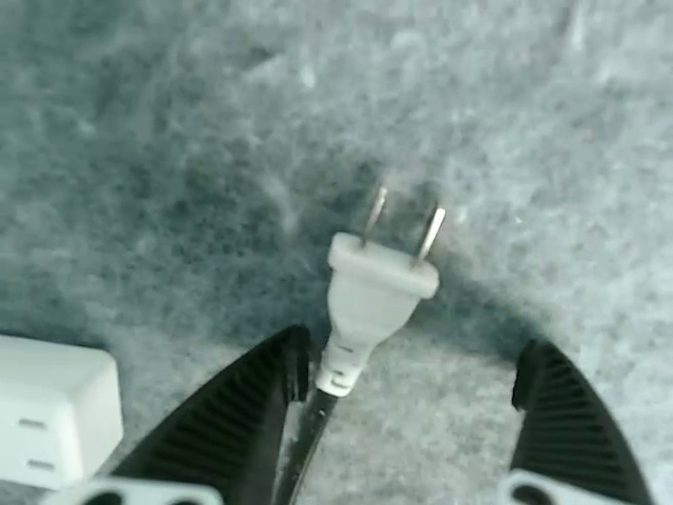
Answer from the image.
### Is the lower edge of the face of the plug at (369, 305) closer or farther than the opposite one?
farther

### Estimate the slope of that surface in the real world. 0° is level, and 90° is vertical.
4°

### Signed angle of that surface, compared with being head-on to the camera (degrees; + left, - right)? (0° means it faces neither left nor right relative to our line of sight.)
2

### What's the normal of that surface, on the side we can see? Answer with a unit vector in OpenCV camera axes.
(-0.10, 0.39, -0.92)

